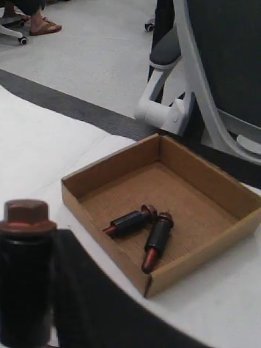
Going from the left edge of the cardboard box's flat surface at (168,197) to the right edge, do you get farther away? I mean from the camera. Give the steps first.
Normal (right, down, forward): [0.10, -0.73, -0.68]
Result: Yes
